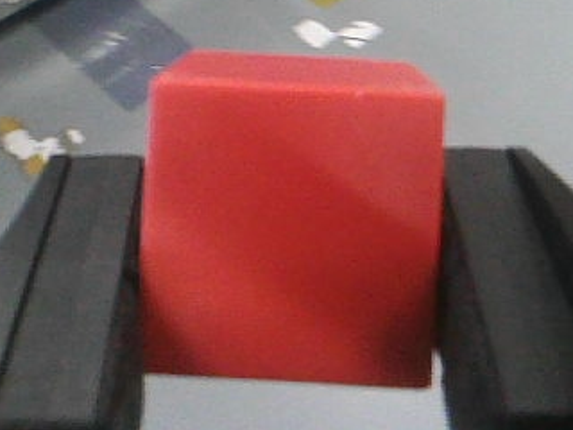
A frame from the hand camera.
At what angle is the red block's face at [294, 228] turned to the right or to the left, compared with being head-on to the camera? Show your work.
Normal (right, down, forward): x=-0.01, y=0.44, z=-0.90
Result: 0°
